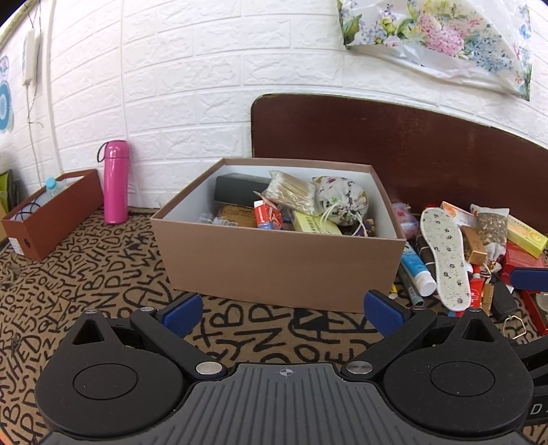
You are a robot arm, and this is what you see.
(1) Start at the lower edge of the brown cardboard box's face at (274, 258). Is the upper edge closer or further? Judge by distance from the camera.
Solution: Closer
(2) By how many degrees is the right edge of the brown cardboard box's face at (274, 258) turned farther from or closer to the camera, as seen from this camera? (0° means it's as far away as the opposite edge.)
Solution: 13° closer to the camera
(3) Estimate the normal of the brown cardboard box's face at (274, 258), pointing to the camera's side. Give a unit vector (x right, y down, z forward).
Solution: x=-0.18, y=0.53, z=-0.83
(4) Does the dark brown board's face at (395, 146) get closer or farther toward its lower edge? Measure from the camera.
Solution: Farther
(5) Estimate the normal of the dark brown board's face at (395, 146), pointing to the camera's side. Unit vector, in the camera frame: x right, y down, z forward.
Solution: x=-0.16, y=0.48, z=-0.86
